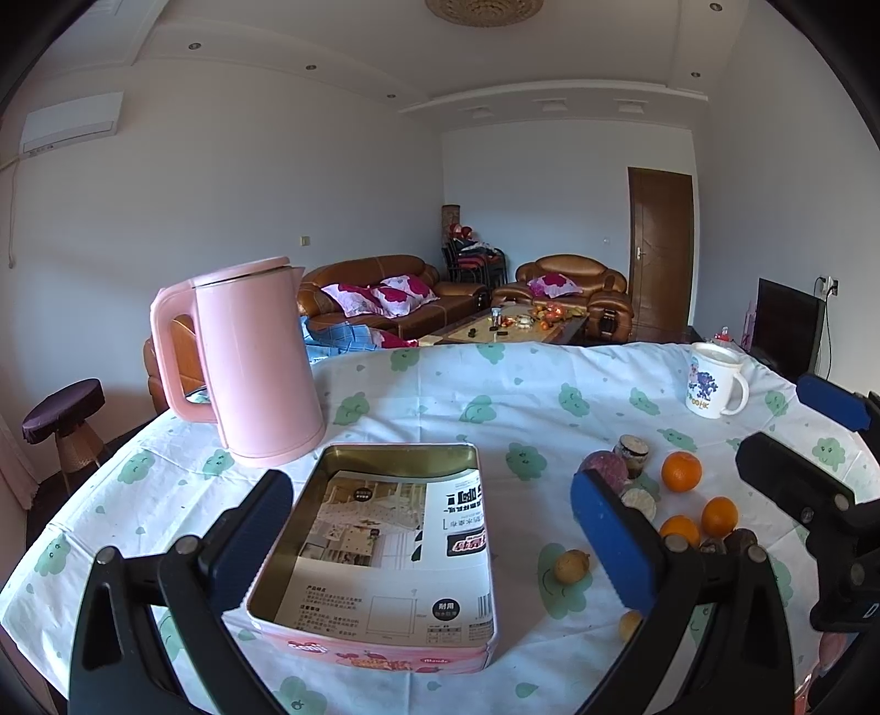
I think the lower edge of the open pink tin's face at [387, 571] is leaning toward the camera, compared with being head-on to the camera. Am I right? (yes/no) yes
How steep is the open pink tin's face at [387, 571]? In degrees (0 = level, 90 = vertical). 0°
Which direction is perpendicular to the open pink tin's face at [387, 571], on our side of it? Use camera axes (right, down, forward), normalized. x=-0.03, y=-0.94, z=-0.34
